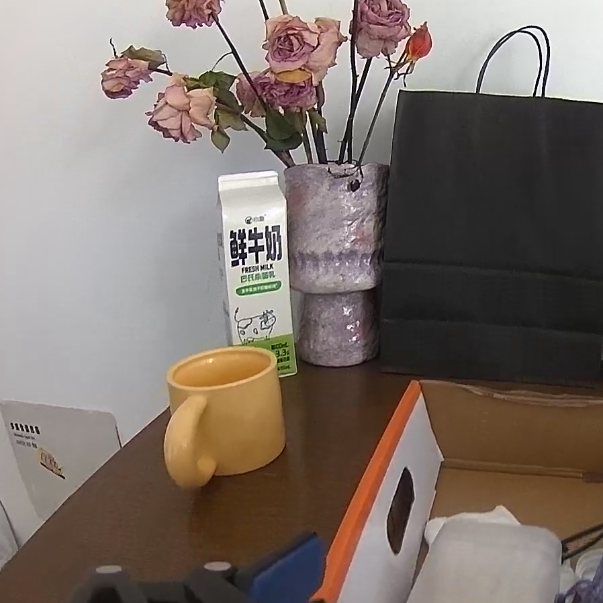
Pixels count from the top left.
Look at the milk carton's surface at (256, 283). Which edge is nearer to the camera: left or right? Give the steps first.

Normal (right, down, forward): [0.28, 0.17, -0.95]
Result: left

